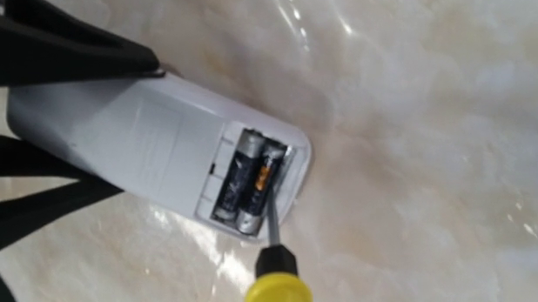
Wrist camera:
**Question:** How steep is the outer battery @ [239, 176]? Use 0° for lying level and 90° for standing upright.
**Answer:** 11°

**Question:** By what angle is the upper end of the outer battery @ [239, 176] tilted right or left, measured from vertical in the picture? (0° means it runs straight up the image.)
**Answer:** right by 22°

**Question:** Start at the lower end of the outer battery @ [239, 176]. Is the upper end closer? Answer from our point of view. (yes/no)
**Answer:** yes

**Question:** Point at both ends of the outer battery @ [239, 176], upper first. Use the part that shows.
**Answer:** [256, 133] and [222, 219]

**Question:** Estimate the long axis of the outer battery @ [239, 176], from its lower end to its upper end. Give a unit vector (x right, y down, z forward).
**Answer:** [0.36, -0.85, -0.39]

